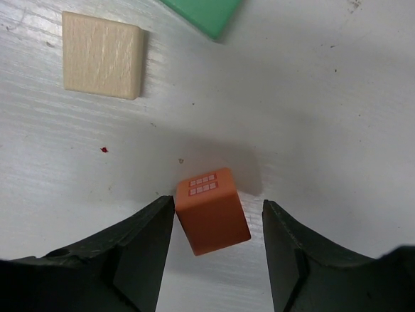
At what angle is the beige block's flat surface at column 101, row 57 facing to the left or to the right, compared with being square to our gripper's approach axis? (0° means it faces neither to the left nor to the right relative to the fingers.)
8° right
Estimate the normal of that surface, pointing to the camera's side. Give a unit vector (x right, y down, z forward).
[0.06, 0.31, -0.95]
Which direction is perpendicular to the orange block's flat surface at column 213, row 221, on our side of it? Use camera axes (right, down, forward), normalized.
[-0.04, 0.31, -0.95]
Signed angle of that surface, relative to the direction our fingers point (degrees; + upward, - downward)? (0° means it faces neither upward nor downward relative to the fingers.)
29
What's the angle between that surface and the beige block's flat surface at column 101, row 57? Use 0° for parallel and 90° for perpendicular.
5°
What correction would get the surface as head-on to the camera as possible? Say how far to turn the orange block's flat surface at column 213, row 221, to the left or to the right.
Turn it 1° right
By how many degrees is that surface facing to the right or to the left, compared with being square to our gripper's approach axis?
2° right
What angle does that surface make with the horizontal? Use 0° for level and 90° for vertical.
6°
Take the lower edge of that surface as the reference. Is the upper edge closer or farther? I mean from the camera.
Closer
